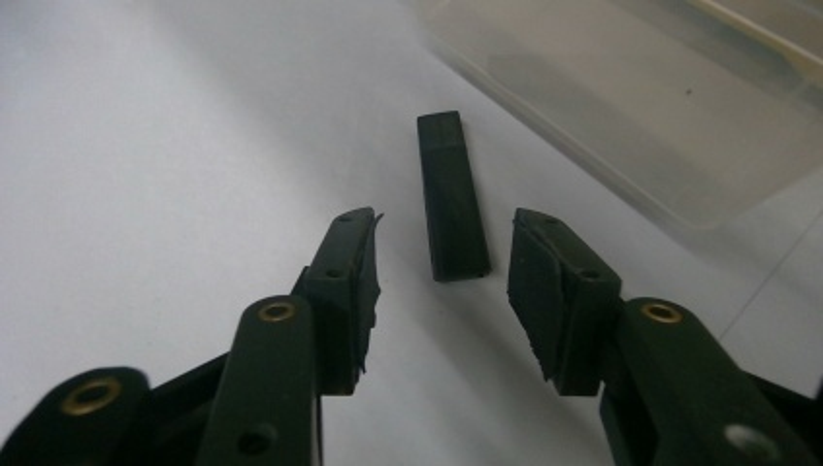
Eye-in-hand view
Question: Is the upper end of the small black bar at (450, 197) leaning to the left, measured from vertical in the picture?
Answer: Yep.

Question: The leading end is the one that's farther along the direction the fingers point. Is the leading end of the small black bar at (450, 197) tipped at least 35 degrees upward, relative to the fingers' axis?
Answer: Yep.

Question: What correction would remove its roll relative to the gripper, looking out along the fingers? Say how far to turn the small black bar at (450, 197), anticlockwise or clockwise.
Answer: Turn it 7 degrees clockwise.

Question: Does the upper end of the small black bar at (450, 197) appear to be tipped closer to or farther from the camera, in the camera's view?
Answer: Farther.

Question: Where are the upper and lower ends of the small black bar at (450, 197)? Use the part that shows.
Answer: (438, 113) and (462, 280)

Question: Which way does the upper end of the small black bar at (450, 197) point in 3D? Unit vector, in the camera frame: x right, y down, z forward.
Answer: (-0.09, -0.93, 0.37)

